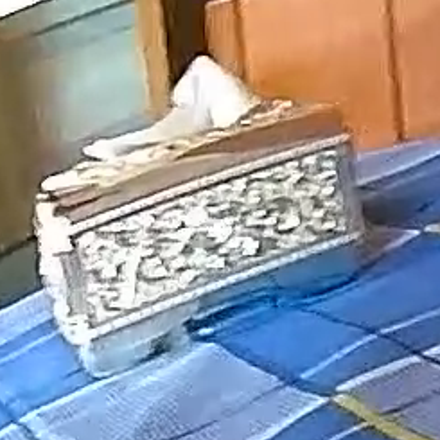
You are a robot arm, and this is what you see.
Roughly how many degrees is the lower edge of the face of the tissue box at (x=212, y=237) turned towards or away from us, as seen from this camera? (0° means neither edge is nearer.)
away from us by 10 degrees
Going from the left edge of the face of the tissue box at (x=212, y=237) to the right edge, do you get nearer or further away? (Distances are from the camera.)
further away
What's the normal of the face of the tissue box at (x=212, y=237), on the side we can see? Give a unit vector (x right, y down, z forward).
[0.22, 0.16, -0.96]
